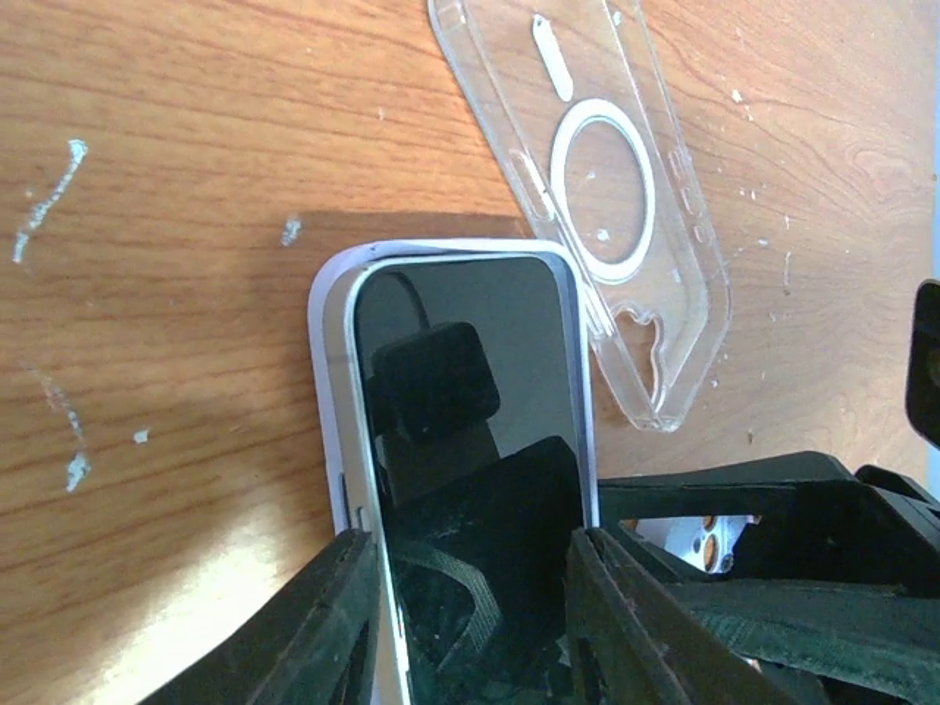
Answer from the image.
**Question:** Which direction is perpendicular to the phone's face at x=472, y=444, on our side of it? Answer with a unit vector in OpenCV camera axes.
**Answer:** (0.68, -0.09, -0.73)

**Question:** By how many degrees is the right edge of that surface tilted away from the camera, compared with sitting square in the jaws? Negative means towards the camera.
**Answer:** 43

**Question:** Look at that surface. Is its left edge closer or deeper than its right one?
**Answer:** closer

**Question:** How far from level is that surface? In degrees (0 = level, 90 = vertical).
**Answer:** 7°

